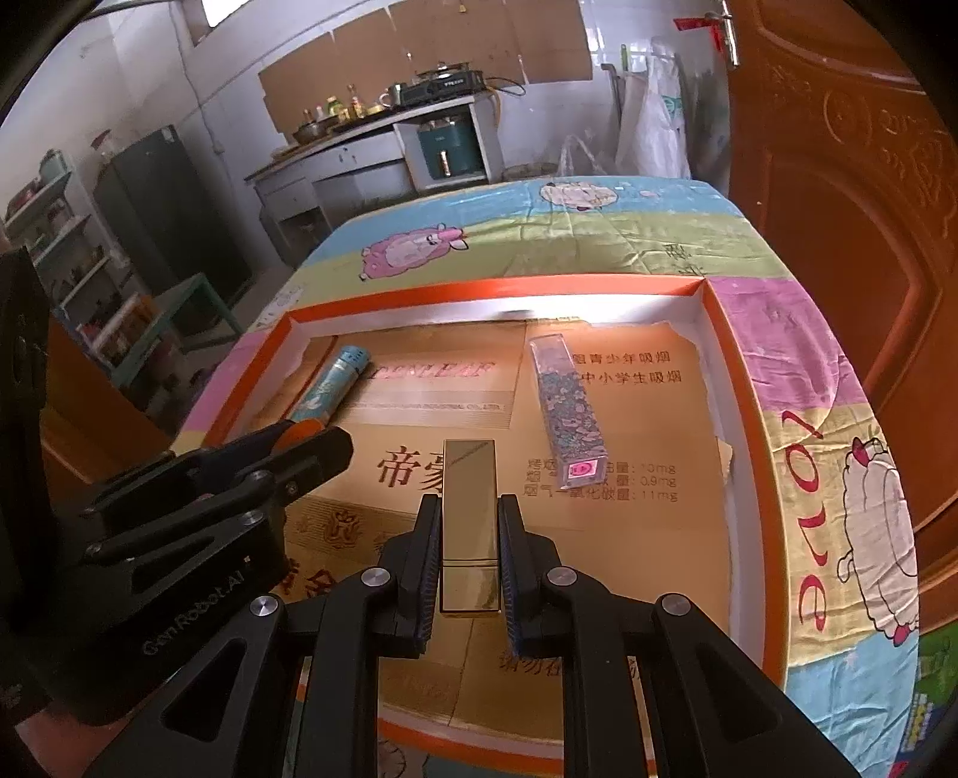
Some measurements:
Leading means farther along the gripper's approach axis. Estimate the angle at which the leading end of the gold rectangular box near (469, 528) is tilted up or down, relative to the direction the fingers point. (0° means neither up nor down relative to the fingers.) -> 44 degrees up
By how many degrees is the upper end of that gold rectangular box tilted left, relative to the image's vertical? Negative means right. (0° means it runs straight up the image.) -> -1
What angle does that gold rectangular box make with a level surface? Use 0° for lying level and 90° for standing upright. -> 8 degrees
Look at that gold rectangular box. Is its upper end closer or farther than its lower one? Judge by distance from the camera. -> farther
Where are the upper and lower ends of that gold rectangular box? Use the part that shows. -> (470, 439) and (467, 615)
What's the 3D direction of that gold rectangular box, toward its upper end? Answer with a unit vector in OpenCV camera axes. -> (0.01, -0.83, 0.56)
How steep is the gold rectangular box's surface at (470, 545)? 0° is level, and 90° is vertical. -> 12 degrees
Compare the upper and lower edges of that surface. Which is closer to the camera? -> the lower edge
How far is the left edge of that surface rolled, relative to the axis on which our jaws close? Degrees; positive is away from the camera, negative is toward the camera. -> 4
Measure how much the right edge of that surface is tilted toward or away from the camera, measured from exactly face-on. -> 5 degrees toward the camera
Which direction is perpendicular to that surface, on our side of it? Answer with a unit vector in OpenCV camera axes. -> (-0.06, -0.56, -0.83)
